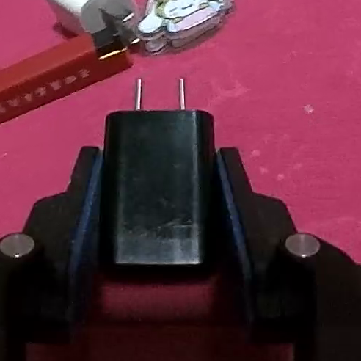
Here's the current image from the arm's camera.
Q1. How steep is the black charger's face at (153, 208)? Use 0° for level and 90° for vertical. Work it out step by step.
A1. Normal (right, down, forward): x=0.01, y=-0.21, z=-0.98
Up: x=-0.20, y=-0.42, z=-0.88
Result: 18 deg.

